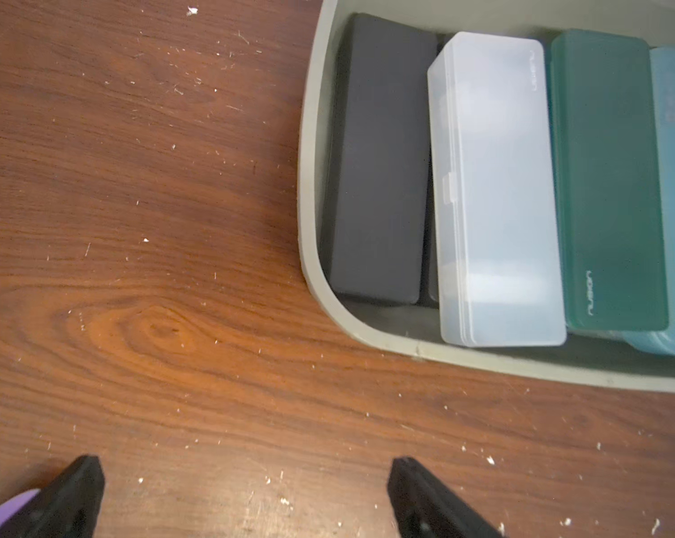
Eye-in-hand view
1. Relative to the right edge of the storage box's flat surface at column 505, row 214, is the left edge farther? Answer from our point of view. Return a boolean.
false
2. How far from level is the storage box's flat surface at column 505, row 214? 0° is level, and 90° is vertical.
2°
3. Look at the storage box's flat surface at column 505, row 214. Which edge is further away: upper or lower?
upper
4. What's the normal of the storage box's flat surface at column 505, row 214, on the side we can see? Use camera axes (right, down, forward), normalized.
(0.34, -0.17, -0.92)
